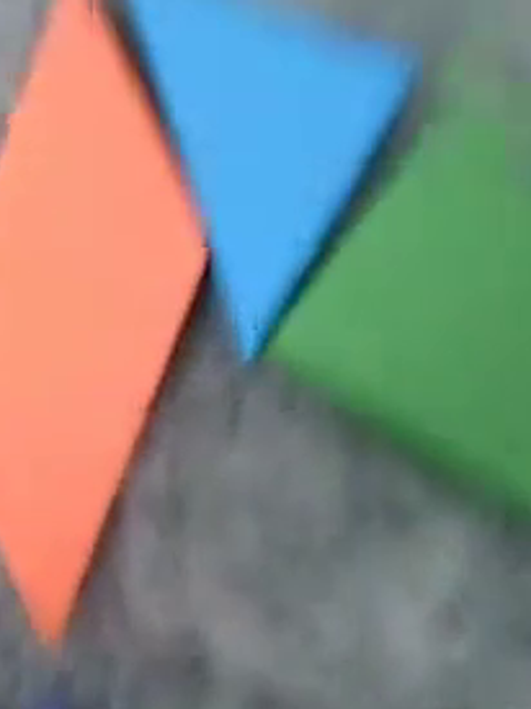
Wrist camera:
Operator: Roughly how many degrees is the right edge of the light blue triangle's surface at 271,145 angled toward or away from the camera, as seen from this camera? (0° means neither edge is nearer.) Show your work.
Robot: Normal (right, down, forward): x=0.12, y=-0.11, z=-0.99
Result: 7° away
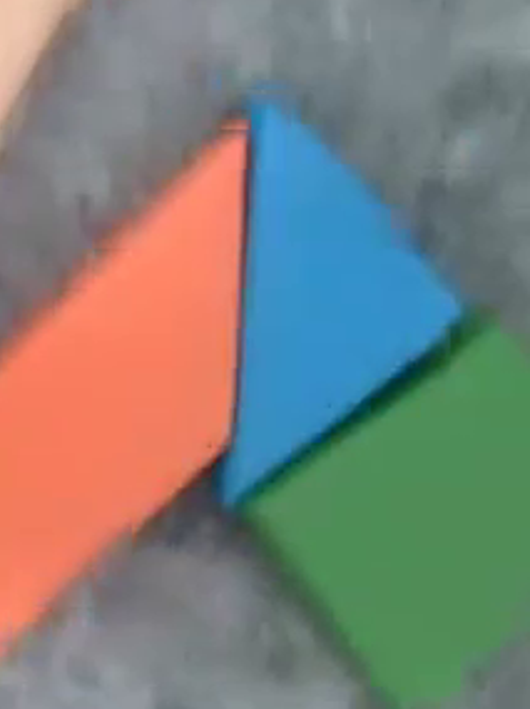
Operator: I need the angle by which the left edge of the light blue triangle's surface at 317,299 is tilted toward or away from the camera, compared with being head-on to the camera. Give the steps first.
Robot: Normal (right, down, forward): x=0.32, y=0.22, z=-0.92
Result: 21° toward
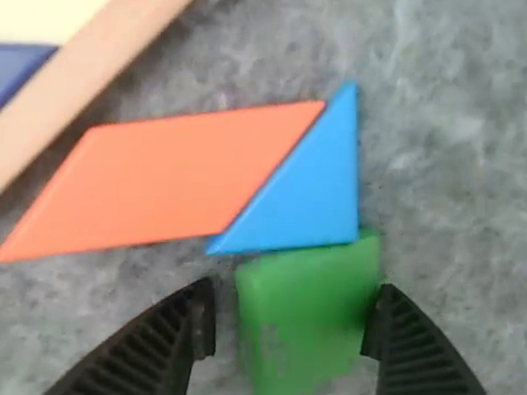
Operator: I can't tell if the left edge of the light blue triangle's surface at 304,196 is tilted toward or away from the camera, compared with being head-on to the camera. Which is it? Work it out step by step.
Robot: Normal (right, down, forward): x=0.12, y=0.28, z=-0.95
Result: Toward
